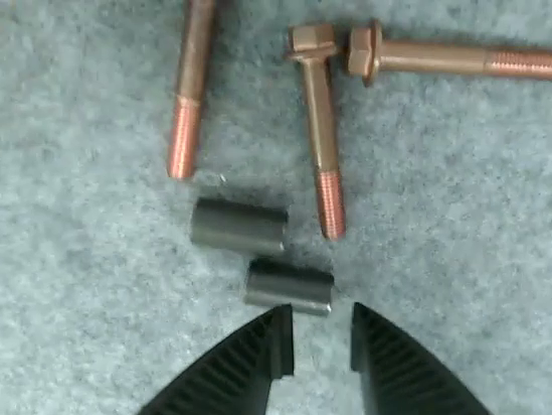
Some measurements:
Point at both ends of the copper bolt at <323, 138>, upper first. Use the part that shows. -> <310, 25> and <334, 239>
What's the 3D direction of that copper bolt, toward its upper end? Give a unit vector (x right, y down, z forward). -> (-0.16, -0.91, -0.39)
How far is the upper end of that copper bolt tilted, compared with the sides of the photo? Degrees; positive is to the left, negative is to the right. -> 6
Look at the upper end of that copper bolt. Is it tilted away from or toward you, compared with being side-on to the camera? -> toward
